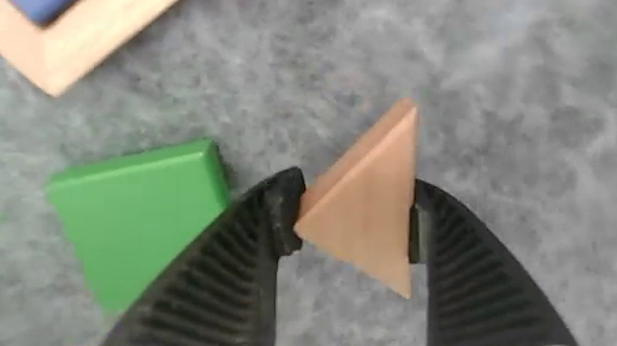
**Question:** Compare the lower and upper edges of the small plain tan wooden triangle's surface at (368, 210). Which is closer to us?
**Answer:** Upper.

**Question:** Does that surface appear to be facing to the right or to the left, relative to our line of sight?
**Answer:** Right.

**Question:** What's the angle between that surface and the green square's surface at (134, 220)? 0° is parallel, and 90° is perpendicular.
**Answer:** 7 degrees.

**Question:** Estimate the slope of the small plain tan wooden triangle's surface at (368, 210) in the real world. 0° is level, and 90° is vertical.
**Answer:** 8 degrees.

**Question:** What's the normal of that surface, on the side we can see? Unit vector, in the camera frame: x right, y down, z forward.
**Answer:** [0.13, 0.47, -0.87]

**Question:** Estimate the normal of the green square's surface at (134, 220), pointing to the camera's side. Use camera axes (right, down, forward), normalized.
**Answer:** [0.02, 0.48, -0.88]

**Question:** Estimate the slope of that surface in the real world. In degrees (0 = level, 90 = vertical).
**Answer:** 2 degrees.

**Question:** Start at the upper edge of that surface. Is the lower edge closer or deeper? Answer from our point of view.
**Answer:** Deeper.

